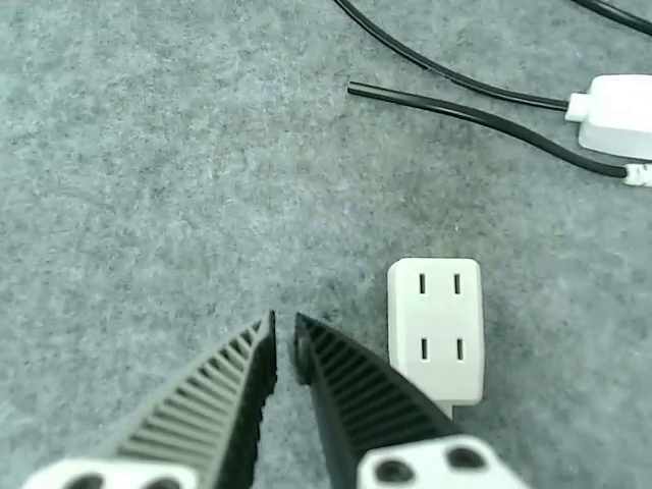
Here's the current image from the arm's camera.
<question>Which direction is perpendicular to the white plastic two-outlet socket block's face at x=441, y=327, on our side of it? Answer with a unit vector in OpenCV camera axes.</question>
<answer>[0.02, -0.19, -0.98]</answer>
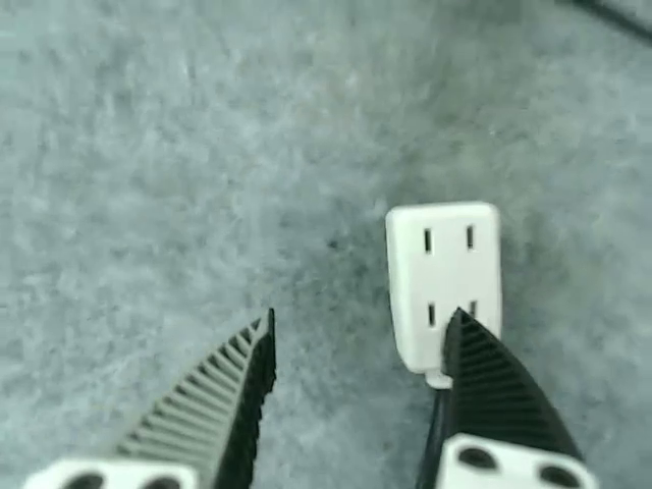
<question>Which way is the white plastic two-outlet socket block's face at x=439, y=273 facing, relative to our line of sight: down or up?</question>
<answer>down</answer>
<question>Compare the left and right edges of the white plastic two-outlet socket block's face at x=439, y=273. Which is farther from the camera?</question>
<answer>the right edge</answer>
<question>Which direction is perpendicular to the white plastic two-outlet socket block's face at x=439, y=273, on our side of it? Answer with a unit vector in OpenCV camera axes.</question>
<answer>[0.08, 0.11, -0.99]</answer>
